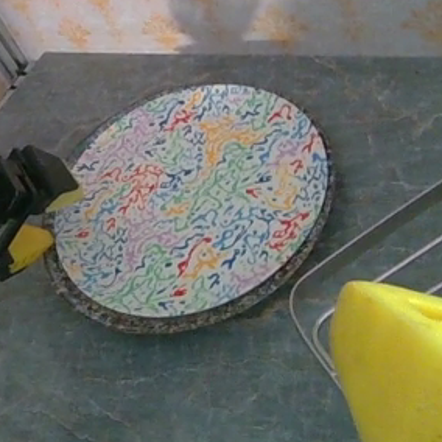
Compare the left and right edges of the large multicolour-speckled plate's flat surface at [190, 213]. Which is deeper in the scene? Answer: the left edge
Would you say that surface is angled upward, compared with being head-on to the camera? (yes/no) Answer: yes
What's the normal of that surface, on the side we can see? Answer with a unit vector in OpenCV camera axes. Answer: x=-0.31, y=-0.57, z=-0.76
